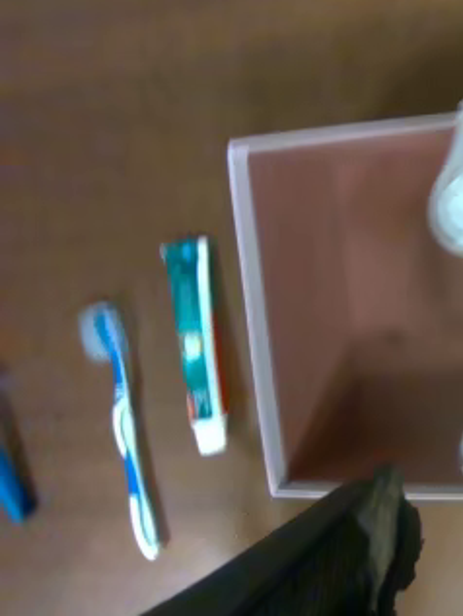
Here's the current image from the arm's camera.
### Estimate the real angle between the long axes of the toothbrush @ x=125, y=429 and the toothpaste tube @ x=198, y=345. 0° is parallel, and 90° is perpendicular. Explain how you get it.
Ends: upper x=102, y=302; lower x=149, y=560
Axis, lower to upper (right, down, forward): [-0.15, -0.99, -0.07]
Other ends: upper x=184, y=238; lower x=212, y=454
Other axis, lower to upper: [-0.13, -0.99, 0.04]
Result: 7 degrees

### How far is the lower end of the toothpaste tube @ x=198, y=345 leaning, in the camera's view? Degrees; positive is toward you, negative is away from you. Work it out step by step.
Ends: lower x=212, y=454; upper x=184, y=238
Axis, upper to lower (right, down, forward): [0.13, 0.99, -0.04]
Result: 0

